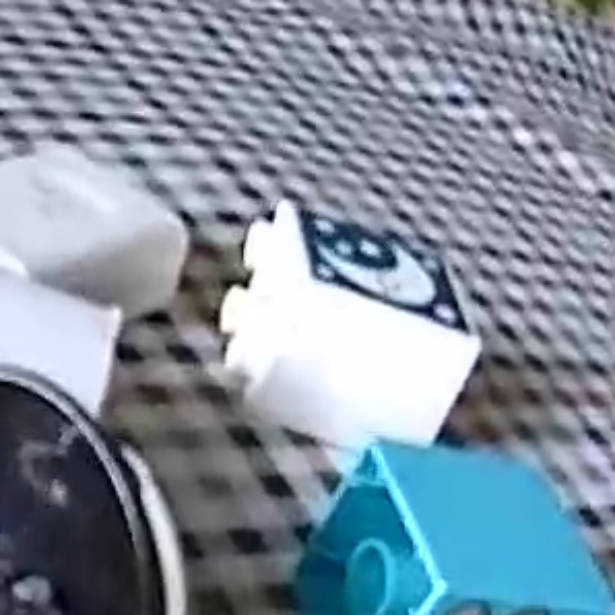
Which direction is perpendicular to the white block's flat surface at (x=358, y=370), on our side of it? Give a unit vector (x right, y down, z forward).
[0.10, 0.49, -0.87]

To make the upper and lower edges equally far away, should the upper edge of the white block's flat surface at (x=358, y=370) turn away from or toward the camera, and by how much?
Turn it away from the camera by 32°.

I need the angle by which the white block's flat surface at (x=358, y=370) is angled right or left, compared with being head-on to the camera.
Right by 8°.

